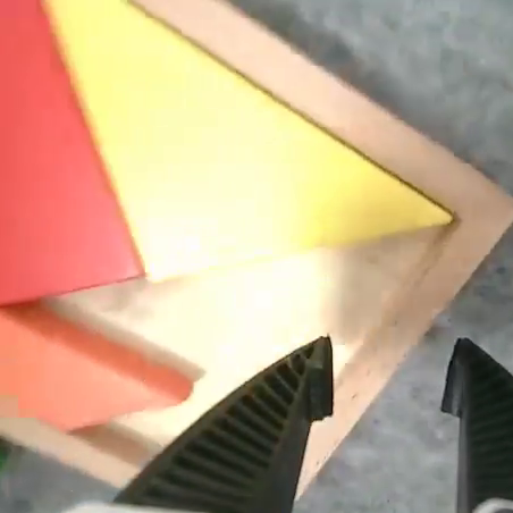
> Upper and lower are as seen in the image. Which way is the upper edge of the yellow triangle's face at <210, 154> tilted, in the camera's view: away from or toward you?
toward me
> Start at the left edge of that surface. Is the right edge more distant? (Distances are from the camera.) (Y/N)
N
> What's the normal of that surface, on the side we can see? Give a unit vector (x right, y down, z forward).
[-0.25, 0.34, -0.91]
